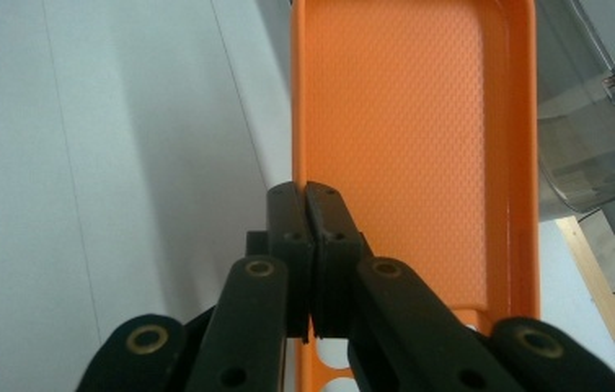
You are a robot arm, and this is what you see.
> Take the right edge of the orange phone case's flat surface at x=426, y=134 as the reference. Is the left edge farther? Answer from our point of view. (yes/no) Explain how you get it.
Normal (right, down, forward): x=0.18, y=0.04, z=-0.98
Result: no
